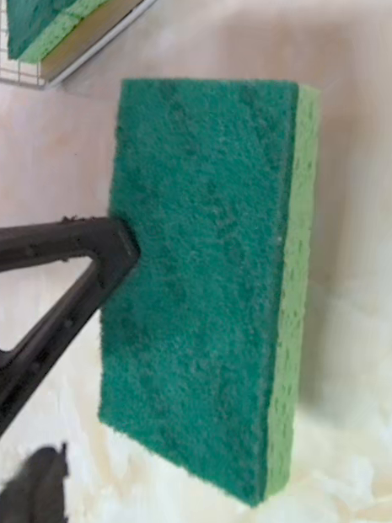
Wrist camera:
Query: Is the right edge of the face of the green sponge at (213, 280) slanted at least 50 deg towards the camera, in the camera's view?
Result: no
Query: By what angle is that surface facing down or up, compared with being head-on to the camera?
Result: down by 10 deg
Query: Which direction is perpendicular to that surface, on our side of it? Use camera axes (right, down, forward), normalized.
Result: [-0.66, 0.11, -0.74]
